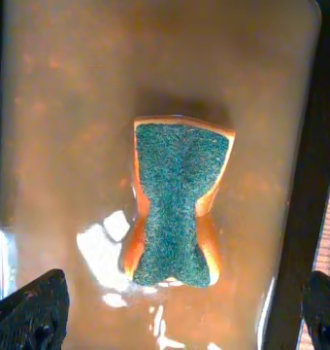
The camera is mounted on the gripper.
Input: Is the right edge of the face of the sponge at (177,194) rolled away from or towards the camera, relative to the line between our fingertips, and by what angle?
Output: Away by 1°.
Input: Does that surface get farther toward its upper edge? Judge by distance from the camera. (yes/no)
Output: No.
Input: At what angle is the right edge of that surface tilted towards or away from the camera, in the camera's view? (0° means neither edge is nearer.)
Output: 0°.
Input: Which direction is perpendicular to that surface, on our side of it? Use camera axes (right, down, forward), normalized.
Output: [-0.05, 0.15, -0.99]
